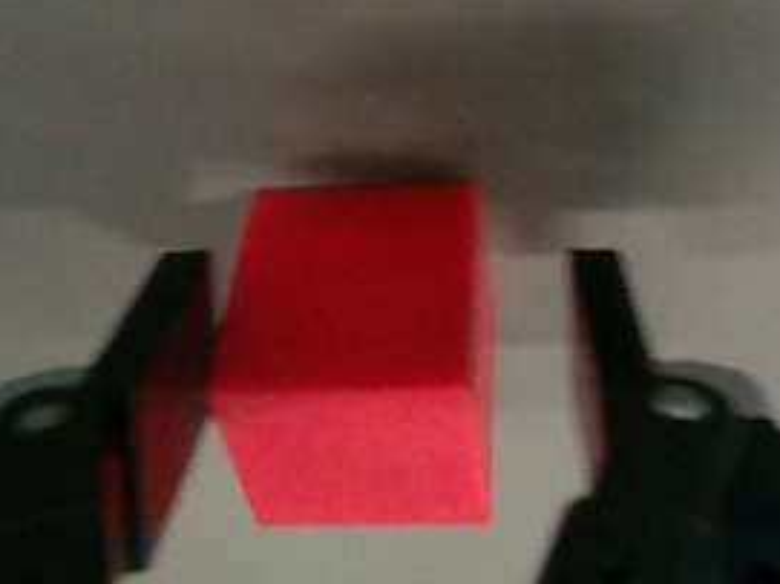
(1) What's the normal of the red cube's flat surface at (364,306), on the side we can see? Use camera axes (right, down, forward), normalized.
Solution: [-0.13, -0.62, -0.77]
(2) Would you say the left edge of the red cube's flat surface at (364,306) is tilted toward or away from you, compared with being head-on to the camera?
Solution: away from me
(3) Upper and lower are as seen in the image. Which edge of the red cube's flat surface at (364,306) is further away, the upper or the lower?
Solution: the upper edge
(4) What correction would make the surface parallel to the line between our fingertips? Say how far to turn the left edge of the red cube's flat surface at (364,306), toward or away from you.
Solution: turn it toward me by 4°
